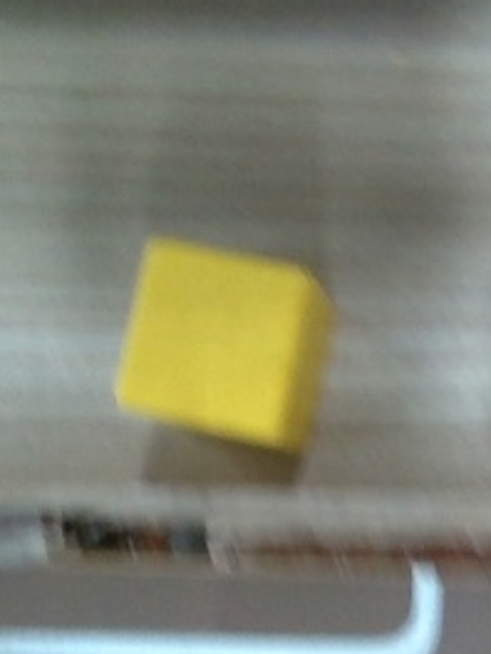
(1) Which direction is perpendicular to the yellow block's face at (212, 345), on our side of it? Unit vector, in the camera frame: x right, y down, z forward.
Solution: x=-0.22, y=-0.23, z=-0.95
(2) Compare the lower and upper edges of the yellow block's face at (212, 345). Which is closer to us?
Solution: Lower
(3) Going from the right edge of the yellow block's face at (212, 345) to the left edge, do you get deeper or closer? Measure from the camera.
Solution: Deeper
